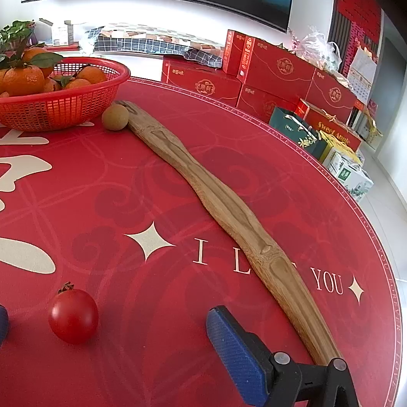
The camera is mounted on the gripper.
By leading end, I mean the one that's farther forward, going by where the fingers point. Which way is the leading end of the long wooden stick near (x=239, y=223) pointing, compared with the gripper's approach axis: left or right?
left
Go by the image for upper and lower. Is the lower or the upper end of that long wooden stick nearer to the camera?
the lower end
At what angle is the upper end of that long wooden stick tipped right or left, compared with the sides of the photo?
38° left
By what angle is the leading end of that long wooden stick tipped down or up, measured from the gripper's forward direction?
40° up
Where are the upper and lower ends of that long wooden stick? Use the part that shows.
(x=119, y=102) and (x=325, y=368)
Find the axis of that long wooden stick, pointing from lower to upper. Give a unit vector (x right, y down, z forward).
(-0.58, -0.69, 0.44)
